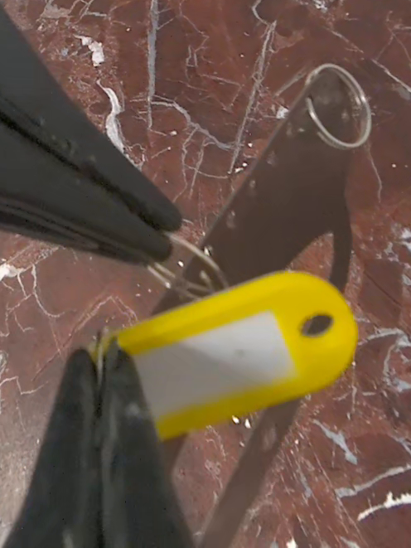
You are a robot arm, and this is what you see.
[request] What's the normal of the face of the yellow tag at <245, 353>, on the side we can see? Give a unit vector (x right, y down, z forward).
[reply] [0.15, 0.61, -0.78]
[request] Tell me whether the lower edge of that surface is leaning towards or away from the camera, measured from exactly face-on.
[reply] Away from the camera.
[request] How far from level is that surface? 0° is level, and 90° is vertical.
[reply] 68 degrees.
